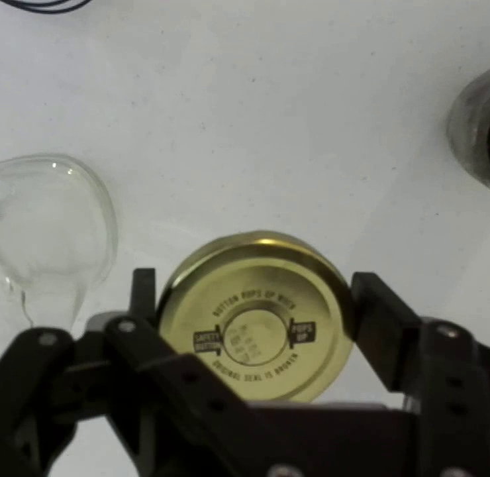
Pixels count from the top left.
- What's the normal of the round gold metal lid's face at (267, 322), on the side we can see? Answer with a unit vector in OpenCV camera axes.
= x=0.13, y=0.28, z=-0.95
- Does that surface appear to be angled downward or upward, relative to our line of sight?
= Down.
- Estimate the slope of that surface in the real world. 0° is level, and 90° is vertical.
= 8 degrees.
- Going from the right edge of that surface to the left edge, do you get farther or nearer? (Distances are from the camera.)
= Nearer.
